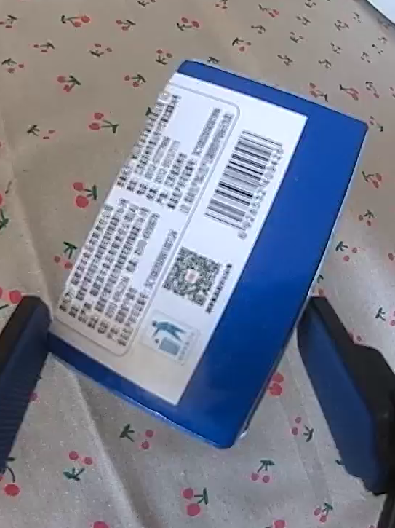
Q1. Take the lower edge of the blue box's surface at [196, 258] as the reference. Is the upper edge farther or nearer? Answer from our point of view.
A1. farther

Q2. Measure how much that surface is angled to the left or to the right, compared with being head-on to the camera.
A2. 6 degrees left

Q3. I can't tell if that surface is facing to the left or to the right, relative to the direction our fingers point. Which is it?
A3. left

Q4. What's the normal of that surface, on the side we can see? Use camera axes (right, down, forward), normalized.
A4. x=-0.11, y=-0.23, z=-0.97

